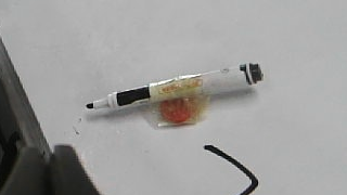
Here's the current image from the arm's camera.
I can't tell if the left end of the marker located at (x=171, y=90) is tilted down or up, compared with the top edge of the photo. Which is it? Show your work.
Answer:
Ends: left (x=86, y=106); right (x=262, y=73)
Result: down
